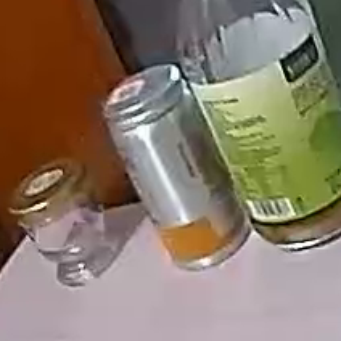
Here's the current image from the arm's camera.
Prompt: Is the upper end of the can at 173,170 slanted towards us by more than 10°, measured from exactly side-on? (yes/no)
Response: yes

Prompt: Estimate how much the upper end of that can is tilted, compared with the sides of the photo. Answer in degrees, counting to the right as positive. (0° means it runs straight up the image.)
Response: -22

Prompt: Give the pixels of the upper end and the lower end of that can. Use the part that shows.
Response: 135,73 and 215,266

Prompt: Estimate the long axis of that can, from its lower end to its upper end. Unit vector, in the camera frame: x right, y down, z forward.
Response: x=-0.38, y=-0.84, z=-0.39

